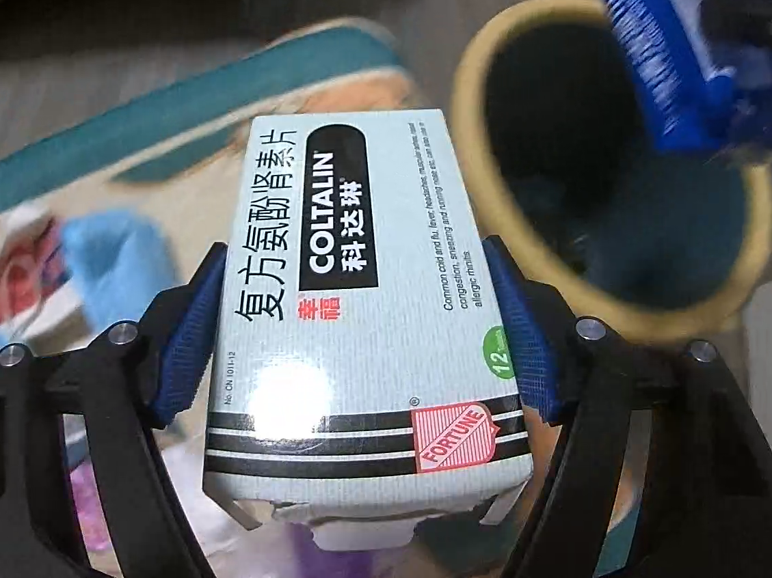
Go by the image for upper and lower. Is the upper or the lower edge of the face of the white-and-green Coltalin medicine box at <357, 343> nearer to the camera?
Lower

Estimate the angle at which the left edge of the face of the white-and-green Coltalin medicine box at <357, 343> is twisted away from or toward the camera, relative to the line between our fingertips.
2° away

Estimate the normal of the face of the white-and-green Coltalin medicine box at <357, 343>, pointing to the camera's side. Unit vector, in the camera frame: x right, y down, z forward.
x=0.03, y=-0.48, z=-0.88

